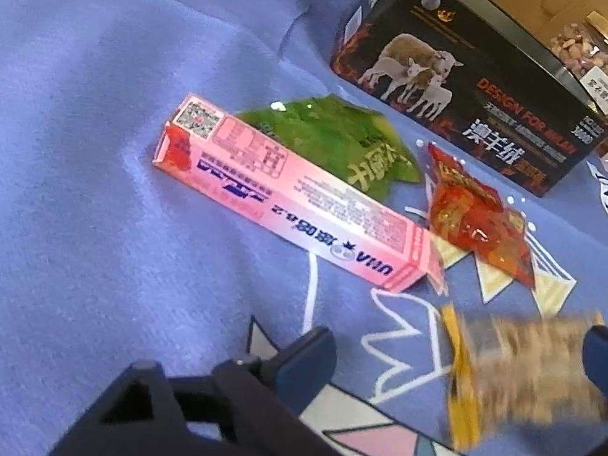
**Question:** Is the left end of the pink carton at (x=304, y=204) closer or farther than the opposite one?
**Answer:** Closer.

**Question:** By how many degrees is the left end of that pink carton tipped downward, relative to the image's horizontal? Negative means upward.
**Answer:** -30

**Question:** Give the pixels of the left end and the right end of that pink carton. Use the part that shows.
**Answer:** (x=168, y=121) and (x=445, y=283)

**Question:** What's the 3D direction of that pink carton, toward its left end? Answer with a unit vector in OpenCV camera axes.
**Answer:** (-0.86, -0.47, -0.20)

